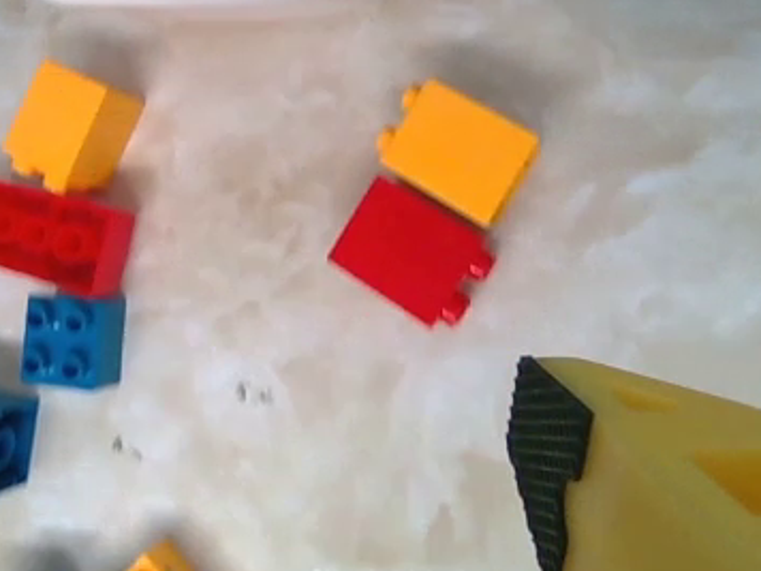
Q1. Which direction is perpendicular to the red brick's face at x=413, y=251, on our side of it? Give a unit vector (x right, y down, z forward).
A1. [-0.18, 0.04, -0.98]

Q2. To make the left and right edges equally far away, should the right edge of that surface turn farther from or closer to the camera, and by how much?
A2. Turn it 8 deg farther from the camera.

